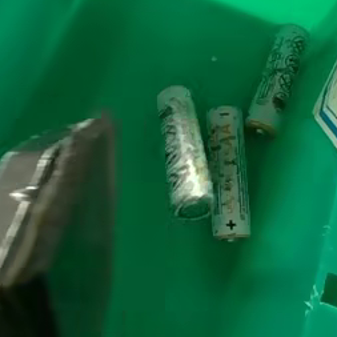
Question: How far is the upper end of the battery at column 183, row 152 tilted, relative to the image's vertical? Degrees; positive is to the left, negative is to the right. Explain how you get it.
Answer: Ends: upper column 173, row 86; lower column 194, row 220
Result: 9

